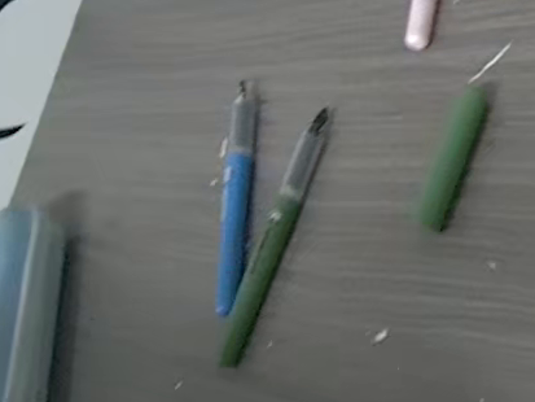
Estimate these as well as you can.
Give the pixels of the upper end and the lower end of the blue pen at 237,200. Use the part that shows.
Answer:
247,83 and 227,317
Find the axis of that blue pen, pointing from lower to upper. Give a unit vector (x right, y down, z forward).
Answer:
x=0.06, y=-0.89, z=0.46
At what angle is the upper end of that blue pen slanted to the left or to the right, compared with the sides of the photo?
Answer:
to the right by 5 degrees
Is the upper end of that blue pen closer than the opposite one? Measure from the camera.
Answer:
no
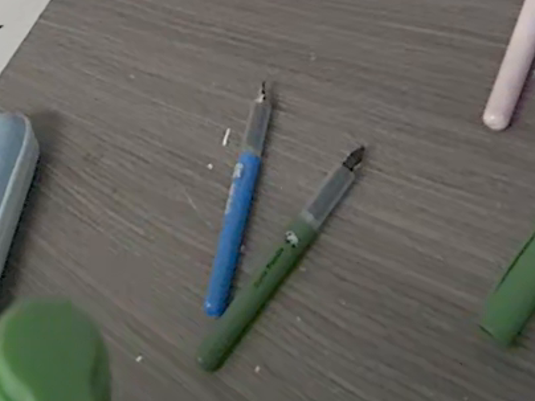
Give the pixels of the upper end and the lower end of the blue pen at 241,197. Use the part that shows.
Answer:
268,82 and 212,317
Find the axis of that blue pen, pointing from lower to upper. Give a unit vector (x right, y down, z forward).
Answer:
x=0.22, y=-0.87, z=0.45
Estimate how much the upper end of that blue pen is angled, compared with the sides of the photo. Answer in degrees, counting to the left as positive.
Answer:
-13
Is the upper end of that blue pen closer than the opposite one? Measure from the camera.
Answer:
no
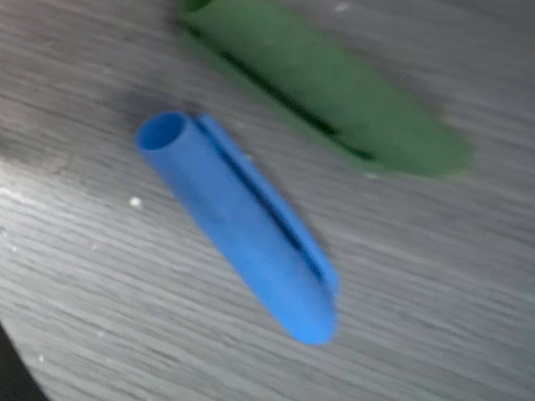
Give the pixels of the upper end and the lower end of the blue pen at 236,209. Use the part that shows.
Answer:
158,114 and 342,335
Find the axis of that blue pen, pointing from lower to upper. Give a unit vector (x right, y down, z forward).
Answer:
x=-0.41, y=-0.61, z=-0.68
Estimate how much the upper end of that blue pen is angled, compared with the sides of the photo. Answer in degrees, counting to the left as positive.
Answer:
40
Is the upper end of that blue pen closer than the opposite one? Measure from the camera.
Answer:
yes
